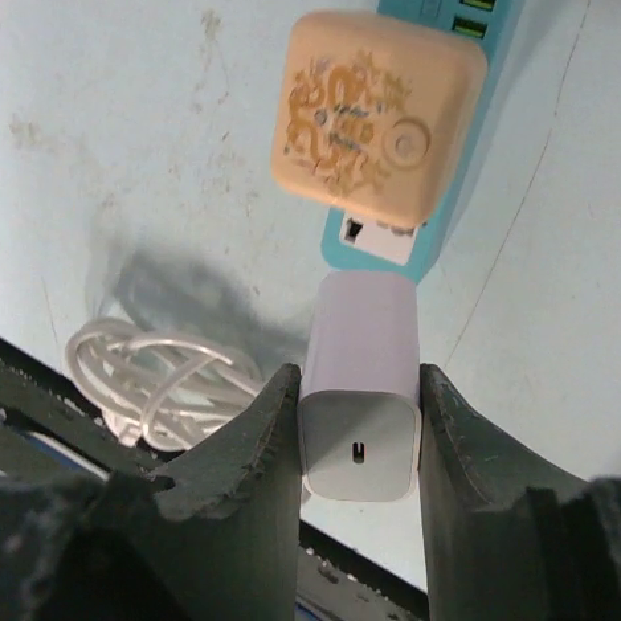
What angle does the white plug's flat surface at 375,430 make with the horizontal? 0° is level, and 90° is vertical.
23 degrees
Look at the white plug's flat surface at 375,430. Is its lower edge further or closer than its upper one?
further
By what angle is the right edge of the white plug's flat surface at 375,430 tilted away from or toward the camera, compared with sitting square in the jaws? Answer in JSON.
{"direction": "toward", "degrees": 2}
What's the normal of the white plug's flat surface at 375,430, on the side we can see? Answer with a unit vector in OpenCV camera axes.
[-0.11, 0.62, -0.78]
